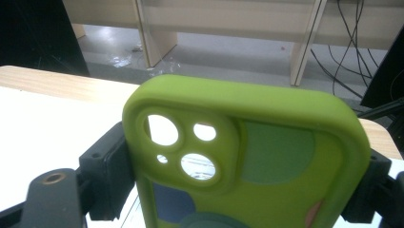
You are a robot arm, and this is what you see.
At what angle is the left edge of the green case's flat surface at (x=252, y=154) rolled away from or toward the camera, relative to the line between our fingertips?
Away from the camera by 13 degrees
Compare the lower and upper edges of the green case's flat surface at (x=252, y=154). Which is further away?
The lower edge
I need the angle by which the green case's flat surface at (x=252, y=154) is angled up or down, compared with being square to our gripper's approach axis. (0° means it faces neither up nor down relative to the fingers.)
Down by 9 degrees
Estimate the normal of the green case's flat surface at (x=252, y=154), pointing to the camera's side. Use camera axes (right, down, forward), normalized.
[-0.22, 0.44, -0.87]
